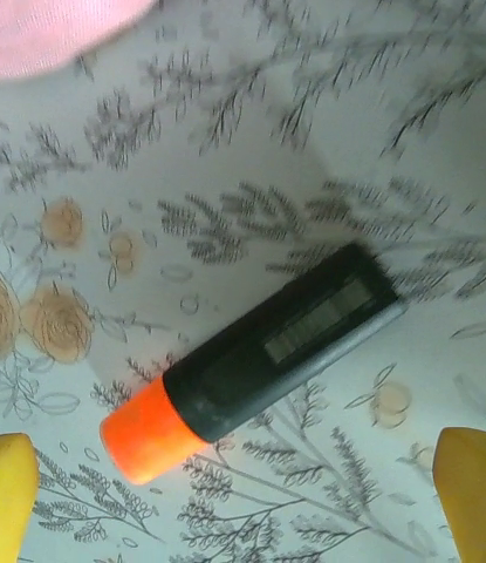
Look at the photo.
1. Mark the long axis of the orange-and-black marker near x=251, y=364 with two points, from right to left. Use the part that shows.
x=386, y=272 and x=111, y=458
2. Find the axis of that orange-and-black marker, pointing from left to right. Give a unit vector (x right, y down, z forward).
(0.77, -0.58, -0.26)
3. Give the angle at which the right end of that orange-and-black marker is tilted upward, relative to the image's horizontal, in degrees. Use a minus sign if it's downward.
34
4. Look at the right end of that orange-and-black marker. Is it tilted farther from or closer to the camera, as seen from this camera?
Closer to the camera
